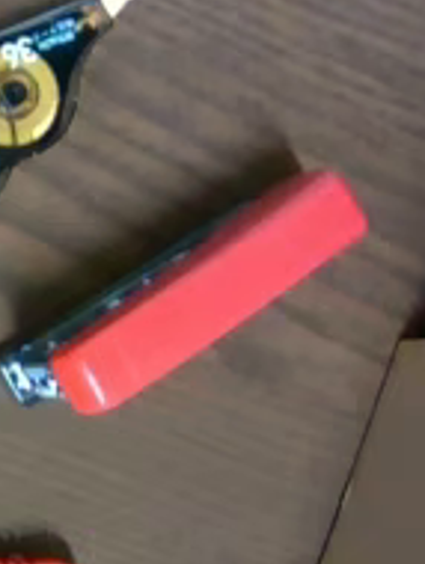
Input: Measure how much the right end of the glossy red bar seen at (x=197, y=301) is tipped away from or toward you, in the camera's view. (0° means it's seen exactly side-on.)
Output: 40 degrees away from me.
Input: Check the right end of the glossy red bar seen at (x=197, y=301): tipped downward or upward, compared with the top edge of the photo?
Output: Upward.
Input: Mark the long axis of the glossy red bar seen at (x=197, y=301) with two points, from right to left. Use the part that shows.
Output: (x=352, y=186) and (x=66, y=399)
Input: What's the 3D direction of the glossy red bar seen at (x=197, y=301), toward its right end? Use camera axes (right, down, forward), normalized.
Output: x=0.57, y=-0.52, z=0.64
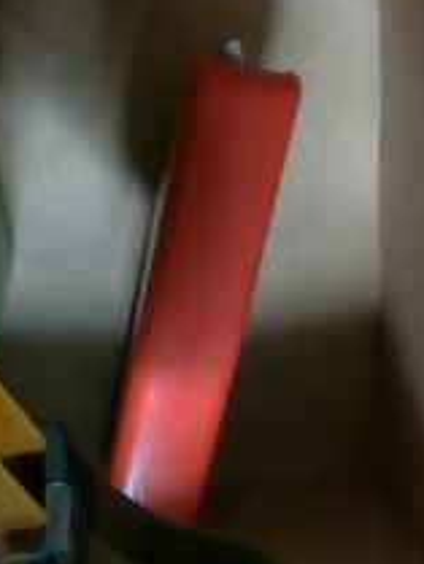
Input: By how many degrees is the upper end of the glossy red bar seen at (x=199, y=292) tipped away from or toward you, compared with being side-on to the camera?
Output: 13 degrees toward me.
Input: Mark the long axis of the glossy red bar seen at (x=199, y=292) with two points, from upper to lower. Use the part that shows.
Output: (x=252, y=65) and (x=147, y=514)
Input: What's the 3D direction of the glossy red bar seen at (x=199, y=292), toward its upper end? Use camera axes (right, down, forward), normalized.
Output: x=0.22, y=-0.96, z=-0.20
